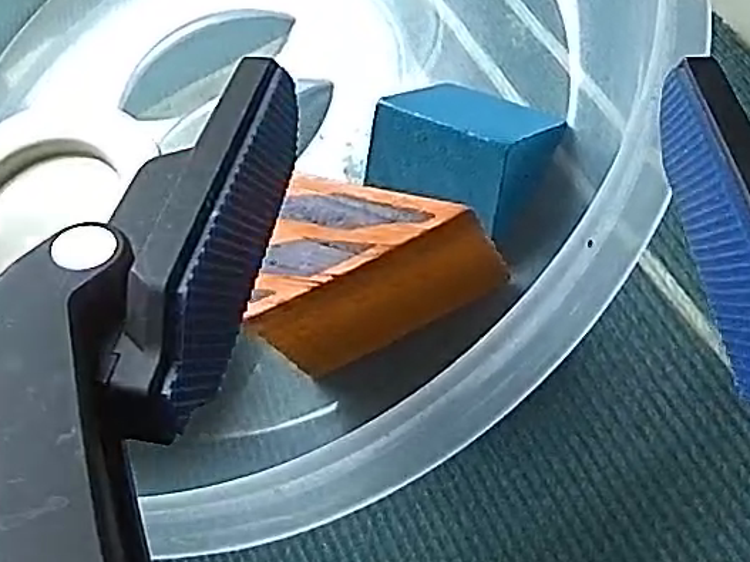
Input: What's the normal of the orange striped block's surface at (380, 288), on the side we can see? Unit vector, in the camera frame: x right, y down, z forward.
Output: x=0.36, y=0.73, z=-0.57
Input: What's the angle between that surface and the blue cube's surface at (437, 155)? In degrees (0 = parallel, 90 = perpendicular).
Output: 63°
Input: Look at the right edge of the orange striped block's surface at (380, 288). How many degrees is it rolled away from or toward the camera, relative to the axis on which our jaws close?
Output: away from the camera by 27°
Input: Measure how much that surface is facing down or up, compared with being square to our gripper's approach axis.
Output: down by 11°
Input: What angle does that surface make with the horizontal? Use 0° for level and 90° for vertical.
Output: 86°
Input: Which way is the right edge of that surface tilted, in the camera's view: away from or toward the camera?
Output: away from the camera
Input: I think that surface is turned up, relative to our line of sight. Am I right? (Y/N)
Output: N
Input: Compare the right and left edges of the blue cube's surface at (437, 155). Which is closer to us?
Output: the right edge
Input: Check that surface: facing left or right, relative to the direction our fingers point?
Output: left
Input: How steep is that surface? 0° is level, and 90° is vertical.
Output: 36°
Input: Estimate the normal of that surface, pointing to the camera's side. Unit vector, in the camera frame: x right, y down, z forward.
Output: x=-0.49, y=0.18, z=-0.85
